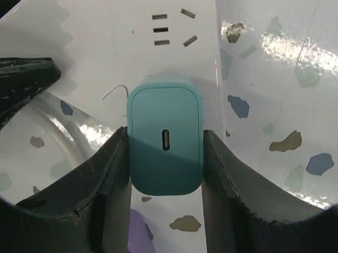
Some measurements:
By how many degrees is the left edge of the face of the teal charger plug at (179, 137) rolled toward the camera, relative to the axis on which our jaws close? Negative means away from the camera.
-1

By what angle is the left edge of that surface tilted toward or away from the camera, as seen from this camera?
0°

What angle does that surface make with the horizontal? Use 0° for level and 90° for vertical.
9°

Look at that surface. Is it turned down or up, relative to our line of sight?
down

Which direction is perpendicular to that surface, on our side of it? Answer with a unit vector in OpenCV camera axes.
x=-0.03, y=0.23, z=-0.97

